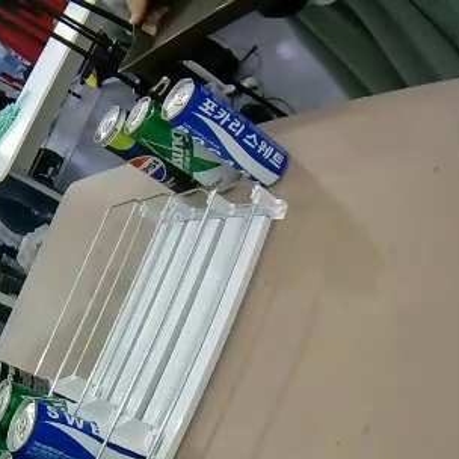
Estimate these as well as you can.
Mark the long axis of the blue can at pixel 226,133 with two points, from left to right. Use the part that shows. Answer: 168,94 and 283,174
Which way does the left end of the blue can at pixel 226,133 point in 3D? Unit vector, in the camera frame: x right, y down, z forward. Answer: (-0.71, -0.43, -0.55)
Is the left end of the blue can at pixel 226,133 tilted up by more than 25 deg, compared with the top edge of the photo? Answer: Yes.
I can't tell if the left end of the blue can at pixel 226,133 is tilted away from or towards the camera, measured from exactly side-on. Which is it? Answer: Towards.
